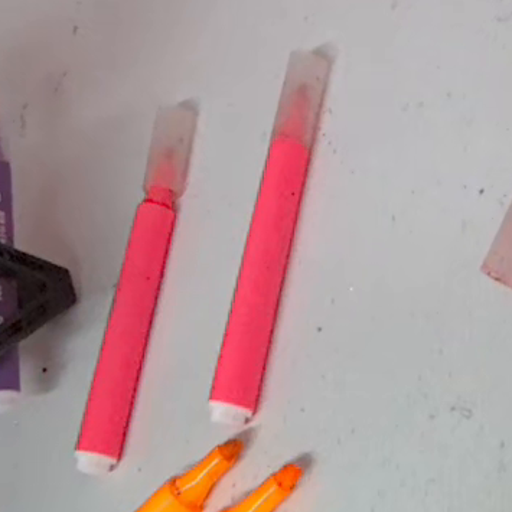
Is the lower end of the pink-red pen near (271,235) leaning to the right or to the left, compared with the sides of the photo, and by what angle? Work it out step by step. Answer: Ends: lower (229,425); upper (311,49)
Result: To the left by 12°
